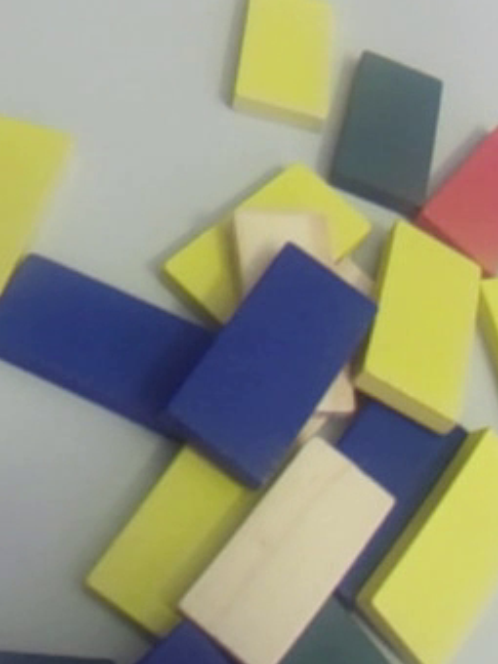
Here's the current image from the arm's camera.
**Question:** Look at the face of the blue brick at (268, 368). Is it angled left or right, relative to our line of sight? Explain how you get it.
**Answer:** Normal (right, down, forward): x=0.23, y=-0.37, z=-0.90
Result: right

